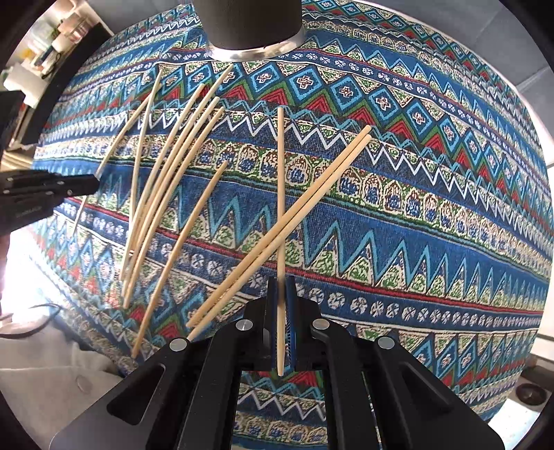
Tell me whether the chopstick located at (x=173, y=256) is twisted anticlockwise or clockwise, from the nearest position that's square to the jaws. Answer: clockwise
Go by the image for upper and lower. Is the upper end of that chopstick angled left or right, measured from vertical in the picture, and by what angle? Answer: right by 25°
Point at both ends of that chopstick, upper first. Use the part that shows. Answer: (x=227, y=160) and (x=133, y=357)
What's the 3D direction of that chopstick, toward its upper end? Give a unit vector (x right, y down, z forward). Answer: x=0.49, y=-0.87, z=0.08
